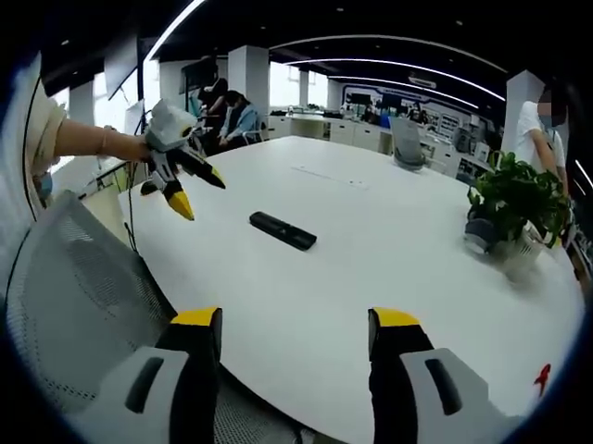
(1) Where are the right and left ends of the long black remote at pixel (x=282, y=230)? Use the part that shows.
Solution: (x=314, y=244) and (x=250, y=216)
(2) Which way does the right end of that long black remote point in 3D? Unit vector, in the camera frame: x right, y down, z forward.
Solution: x=0.83, y=0.33, z=-0.46
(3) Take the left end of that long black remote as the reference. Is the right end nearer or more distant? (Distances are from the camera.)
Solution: nearer
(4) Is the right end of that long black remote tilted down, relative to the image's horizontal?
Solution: yes
